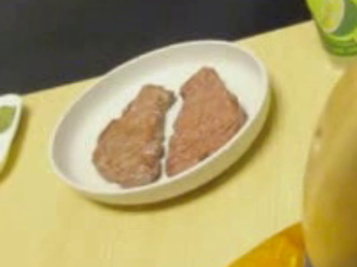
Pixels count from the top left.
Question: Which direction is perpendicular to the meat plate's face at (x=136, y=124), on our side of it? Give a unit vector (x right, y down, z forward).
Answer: [-0.47, -0.68, -0.57]

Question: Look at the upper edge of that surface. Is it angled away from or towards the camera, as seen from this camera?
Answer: away

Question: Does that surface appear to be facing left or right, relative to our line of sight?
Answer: left

